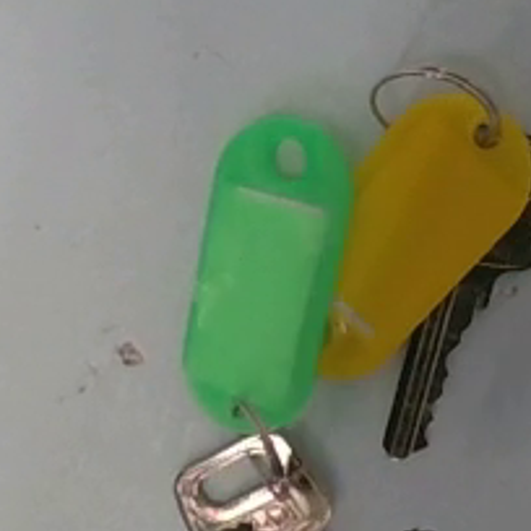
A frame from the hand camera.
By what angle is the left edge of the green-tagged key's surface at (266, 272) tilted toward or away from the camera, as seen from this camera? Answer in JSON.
{"direction": "away", "degrees": 22}
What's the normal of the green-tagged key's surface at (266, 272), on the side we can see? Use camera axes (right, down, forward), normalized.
(-0.37, 0.09, -0.93)
